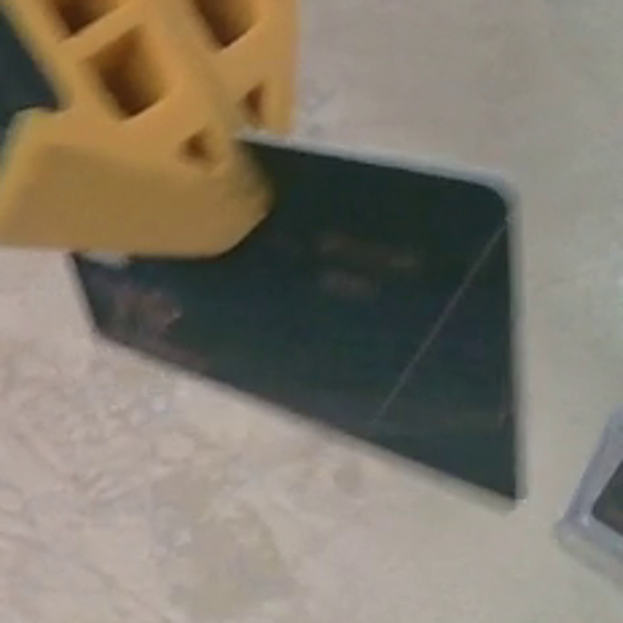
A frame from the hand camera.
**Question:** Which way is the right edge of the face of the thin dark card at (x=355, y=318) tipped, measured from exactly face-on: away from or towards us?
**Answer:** towards us

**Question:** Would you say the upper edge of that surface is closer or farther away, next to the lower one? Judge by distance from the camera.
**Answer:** closer

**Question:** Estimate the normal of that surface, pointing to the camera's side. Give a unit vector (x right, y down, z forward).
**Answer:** (-0.55, 0.54, -0.64)

